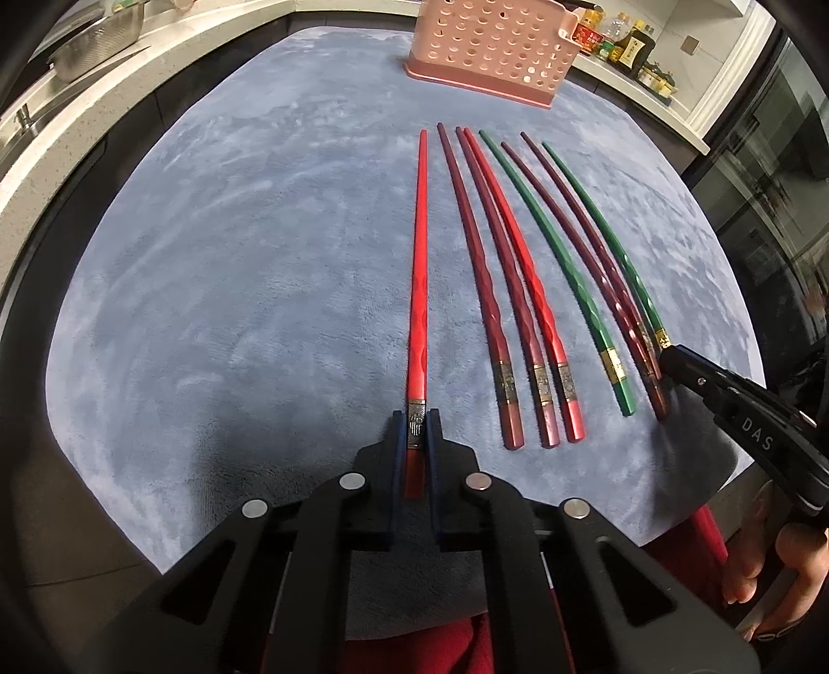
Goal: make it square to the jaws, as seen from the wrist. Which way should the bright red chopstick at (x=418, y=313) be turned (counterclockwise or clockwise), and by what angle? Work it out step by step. Ends: upper (x=423, y=129); lower (x=412, y=498)
Axis, lower to upper (right, down, forward): [0.03, -0.92, 0.40]
Fingers: [-0.01, -0.27, 0.96]
Result: turn it 2 degrees counterclockwise
